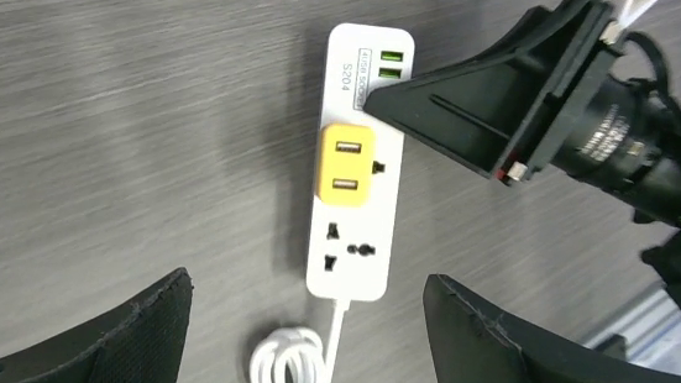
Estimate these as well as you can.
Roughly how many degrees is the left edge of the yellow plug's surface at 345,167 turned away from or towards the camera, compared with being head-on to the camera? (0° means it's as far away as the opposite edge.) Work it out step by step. Normal (right, down, forward): (0.13, 0.12, -0.98)
Result: towards by 8 degrees
